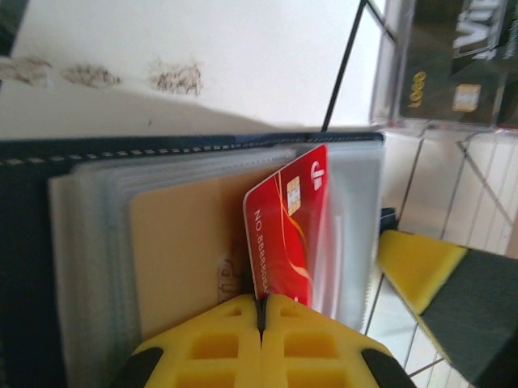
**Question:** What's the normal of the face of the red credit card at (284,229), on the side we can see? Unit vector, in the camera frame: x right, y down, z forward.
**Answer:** [0.80, 0.08, -0.60]

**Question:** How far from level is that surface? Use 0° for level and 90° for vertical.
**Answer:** 11°.

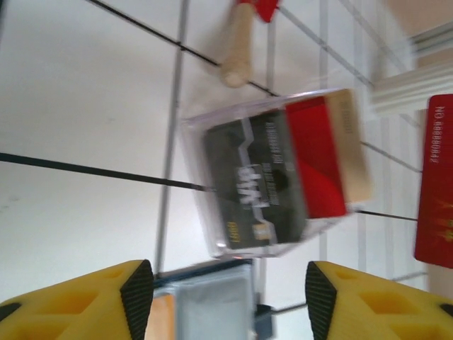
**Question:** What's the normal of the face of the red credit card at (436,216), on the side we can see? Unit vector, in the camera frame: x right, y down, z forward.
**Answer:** [-0.69, 0.00, -0.72]

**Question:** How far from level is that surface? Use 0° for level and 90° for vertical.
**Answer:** 86°.

